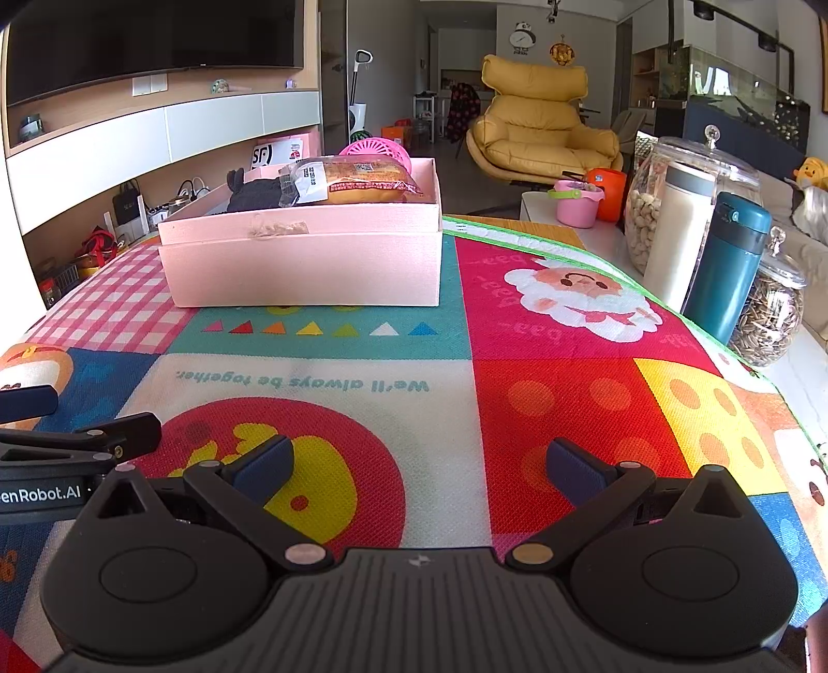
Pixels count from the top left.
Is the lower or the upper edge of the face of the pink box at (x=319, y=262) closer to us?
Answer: The upper edge.
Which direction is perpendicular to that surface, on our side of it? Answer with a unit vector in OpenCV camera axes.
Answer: x=-0.04, y=0.54, z=-0.84
